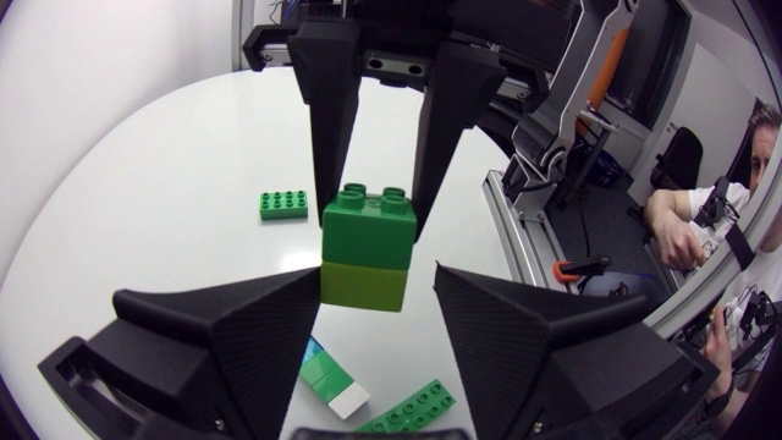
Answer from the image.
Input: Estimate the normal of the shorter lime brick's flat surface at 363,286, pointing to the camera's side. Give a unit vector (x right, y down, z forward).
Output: [-0.02, 0.31, -0.95]
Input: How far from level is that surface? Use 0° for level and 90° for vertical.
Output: 62°
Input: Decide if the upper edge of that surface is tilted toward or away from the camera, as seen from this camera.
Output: Toward the camera
